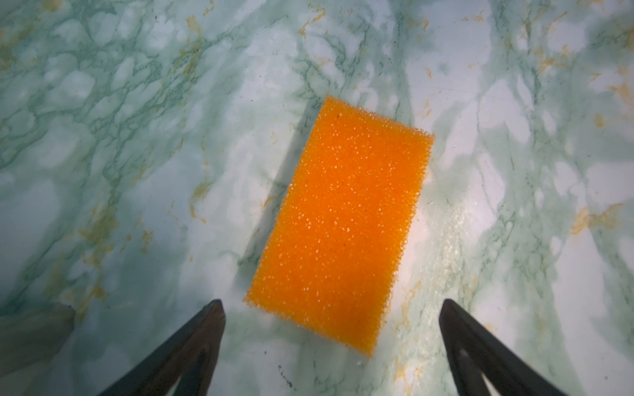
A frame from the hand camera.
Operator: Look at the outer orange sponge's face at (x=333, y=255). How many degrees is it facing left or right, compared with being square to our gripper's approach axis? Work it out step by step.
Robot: Normal (right, down, forward): (-0.02, -0.14, -0.99)
Fingers: (0.04, -0.50, 0.86)
Result: right by 2°
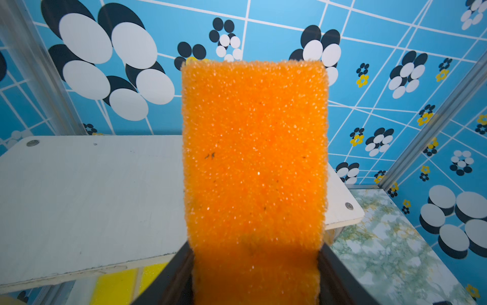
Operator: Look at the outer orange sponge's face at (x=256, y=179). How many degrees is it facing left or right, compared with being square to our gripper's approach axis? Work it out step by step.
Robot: Normal (right, down, forward): (-0.01, 0.07, -1.00)
Fingers: (0.04, -0.50, 0.86)
Result: right by 2°
